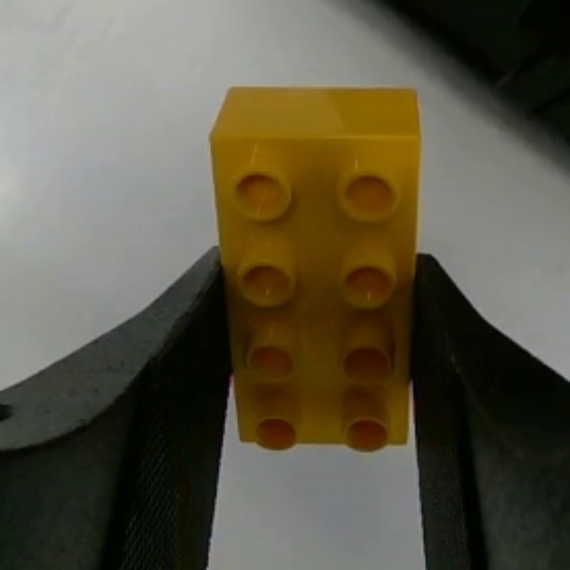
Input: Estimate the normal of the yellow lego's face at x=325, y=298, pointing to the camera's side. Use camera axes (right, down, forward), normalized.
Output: [-0.10, 0.59, -0.80]
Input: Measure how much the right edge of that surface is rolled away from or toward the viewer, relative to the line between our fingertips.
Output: toward by 1 degree
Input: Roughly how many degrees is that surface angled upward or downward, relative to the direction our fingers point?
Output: up by 22 degrees
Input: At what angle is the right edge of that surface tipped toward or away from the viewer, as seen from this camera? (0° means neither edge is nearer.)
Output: toward by 4 degrees
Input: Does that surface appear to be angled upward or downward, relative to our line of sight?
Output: down
